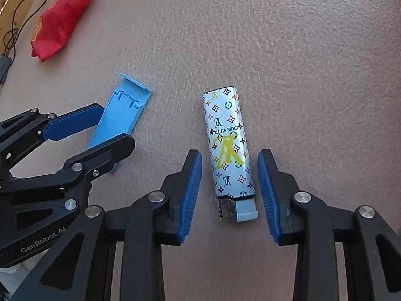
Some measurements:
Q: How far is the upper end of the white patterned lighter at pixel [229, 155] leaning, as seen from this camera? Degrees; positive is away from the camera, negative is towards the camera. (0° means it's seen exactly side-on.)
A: 4
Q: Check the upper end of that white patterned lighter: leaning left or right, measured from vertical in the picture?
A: Left
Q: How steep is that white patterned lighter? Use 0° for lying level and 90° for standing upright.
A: 1 deg
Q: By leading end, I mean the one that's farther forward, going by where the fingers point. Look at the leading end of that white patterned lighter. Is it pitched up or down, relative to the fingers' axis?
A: Up
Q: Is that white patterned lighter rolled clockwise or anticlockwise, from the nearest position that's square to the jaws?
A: Anticlockwise
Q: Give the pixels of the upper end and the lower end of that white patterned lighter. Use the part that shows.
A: [218, 88] and [239, 222]
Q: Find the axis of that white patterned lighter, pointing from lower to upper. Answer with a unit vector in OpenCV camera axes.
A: [-0.13, -0.99, 0.11]
